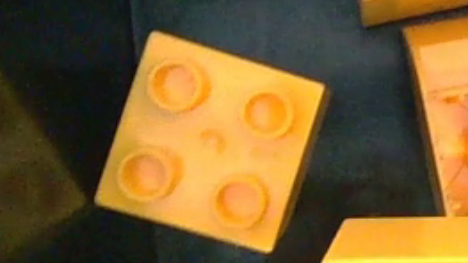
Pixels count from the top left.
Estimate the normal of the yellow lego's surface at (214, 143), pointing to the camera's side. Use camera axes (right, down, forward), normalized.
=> (-0.15, 0.03, -0.99)
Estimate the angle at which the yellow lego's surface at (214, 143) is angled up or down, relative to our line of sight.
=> 3 deg down.
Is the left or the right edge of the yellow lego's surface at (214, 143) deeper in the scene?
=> The left edge.
